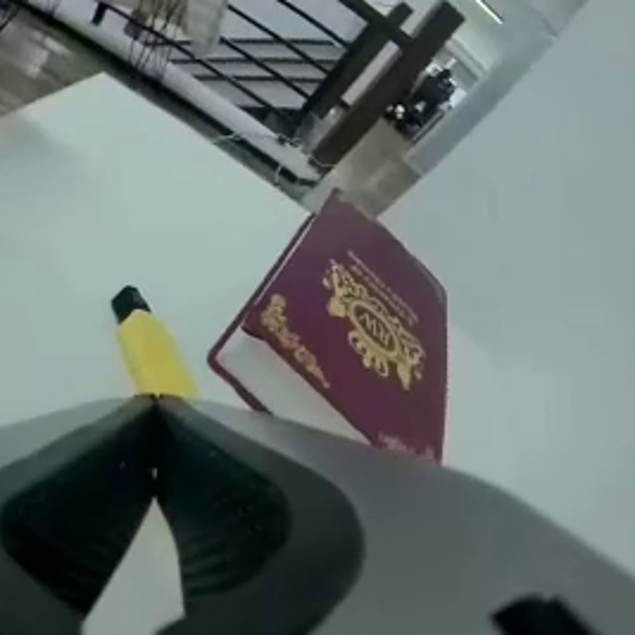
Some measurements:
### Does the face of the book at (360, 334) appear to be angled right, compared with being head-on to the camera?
Yes

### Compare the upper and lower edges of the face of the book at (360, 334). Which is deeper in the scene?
Upper

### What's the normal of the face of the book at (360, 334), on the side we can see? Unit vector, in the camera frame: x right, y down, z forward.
(0.68, -0.45, -0.58)

